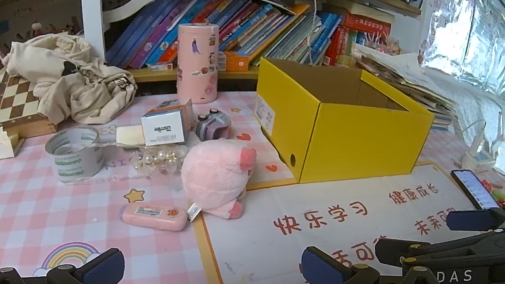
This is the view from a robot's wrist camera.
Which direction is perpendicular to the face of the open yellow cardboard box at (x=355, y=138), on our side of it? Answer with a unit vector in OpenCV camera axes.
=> x=0.28, y=0.51, z=-0.81
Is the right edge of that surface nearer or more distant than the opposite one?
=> More distant.
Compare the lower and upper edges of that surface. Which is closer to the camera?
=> Upper.
